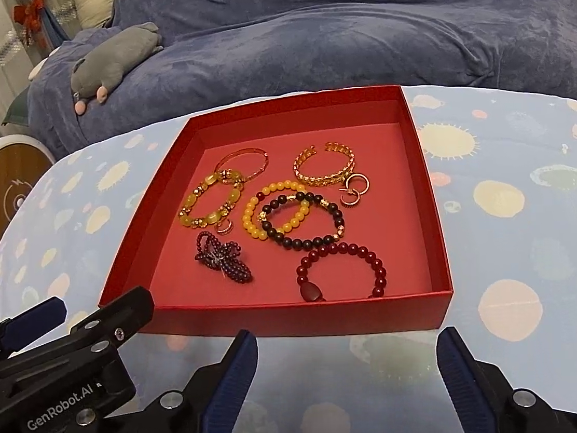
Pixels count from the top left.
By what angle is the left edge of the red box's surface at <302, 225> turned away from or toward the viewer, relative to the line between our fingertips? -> Away by 7°.
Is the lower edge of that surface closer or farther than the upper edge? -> Closer.
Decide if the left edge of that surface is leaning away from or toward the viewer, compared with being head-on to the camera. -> Away.
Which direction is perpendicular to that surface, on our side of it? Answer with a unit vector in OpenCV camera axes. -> (-0.25, -0.65, -0.71)
